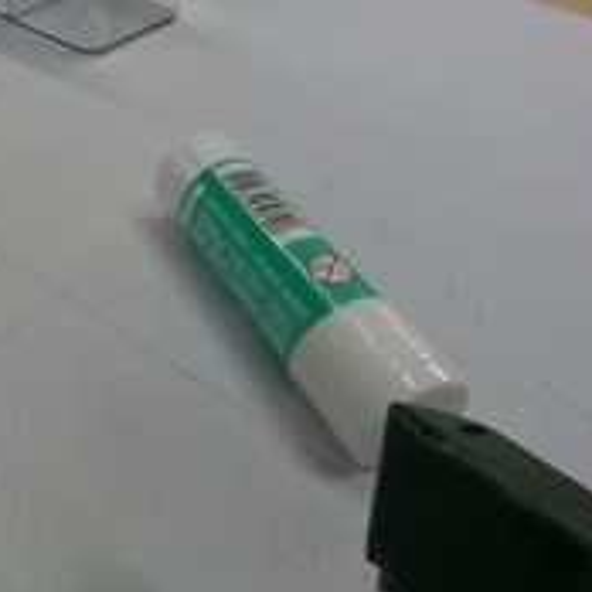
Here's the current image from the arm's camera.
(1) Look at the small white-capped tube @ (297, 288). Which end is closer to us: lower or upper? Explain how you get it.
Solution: Ends: upper (177, 146); lower (420, 437)
Axis, lower to upper (right, down, forward): (-0.53, -0.66, 0.54)
Result: the lower end
